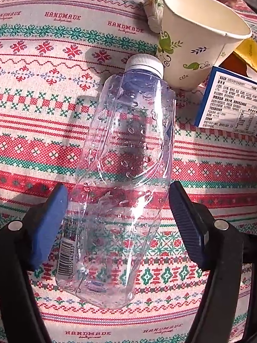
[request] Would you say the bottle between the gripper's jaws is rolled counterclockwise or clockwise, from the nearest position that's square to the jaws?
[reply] CW
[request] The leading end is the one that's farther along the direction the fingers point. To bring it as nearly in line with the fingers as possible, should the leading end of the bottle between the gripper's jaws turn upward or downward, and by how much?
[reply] Turn it down by 56 deg
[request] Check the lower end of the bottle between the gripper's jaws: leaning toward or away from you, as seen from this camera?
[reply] Toward
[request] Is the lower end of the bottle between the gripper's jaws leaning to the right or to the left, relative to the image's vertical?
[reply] Left
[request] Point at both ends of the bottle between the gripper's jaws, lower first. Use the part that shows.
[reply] (x=85, y=303) and (x=151, y=55)
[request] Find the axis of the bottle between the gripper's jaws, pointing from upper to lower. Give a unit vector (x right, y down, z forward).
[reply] x=-0.24, y=0.96, z=-0.16
